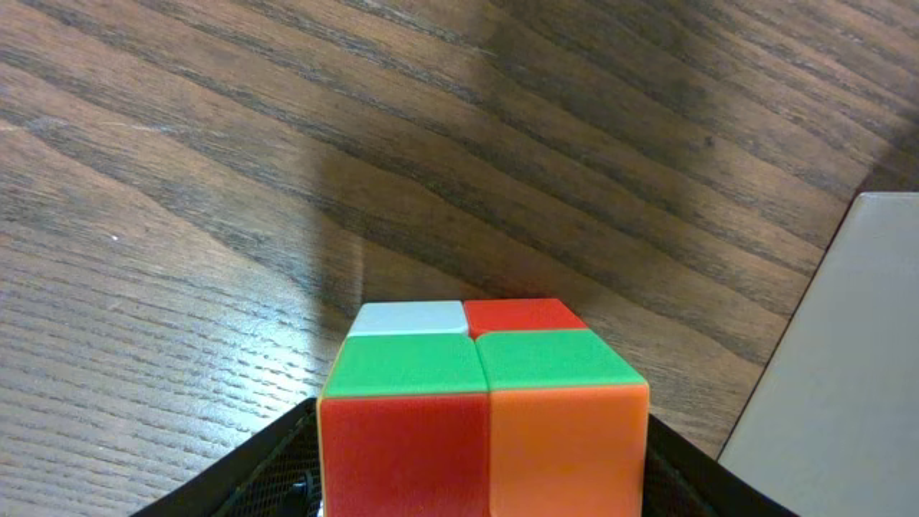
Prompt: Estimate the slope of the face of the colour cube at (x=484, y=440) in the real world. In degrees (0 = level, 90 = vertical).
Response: 2°

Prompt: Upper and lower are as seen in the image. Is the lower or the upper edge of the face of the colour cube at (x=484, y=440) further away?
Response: the lower edge

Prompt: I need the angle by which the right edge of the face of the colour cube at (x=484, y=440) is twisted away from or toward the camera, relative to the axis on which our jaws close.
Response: 5° away from the camera

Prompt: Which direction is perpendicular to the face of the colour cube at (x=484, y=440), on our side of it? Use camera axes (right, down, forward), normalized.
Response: (0.07, 0.13, -0.99)

